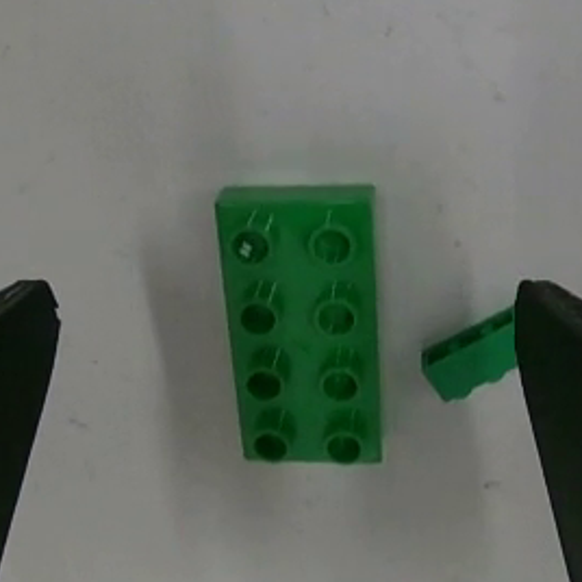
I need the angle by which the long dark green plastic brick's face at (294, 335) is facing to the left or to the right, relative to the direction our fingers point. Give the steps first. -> Normal (right, down, forward): [-0.14, 0.46, -0.88]
Fingers: [0.01, -0.83, 0.55]
Result: left by 7 degrees
